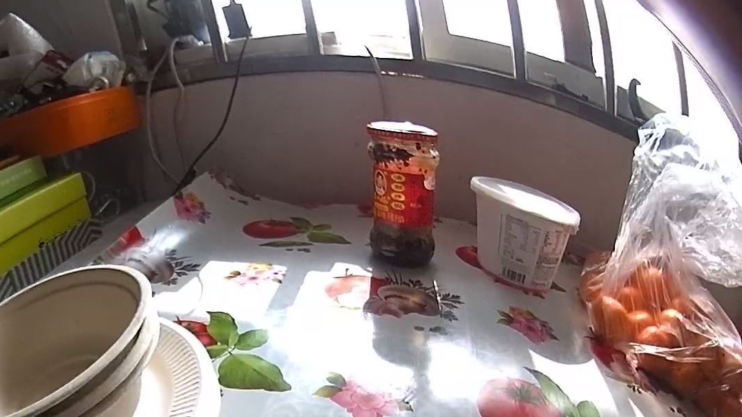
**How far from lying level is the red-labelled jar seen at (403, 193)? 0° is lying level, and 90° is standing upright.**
89°

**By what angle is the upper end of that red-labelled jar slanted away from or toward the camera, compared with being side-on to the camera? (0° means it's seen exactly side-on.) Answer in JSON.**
{"direction": "toward", "degrees": 13}

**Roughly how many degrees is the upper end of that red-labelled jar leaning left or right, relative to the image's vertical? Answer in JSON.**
{"direction": "none", "degrees": 0}

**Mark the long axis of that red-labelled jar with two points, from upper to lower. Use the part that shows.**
(401, 121) and (400, 266)

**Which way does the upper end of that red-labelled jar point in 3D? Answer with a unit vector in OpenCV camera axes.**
x=0.04, y=-0.96, z=-0.26

